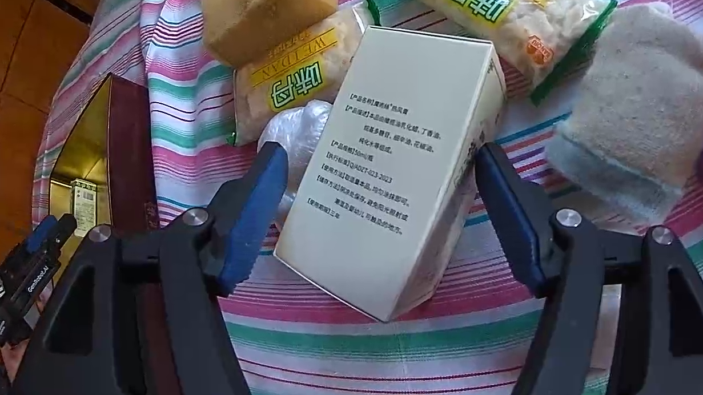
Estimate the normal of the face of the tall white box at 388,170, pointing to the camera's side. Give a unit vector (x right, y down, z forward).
[-0.50, -0.11, -0.86]

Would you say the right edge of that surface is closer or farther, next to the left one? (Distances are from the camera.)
Closer

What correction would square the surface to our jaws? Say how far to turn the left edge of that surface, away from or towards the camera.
Turn it towards the camera by 26 degrees

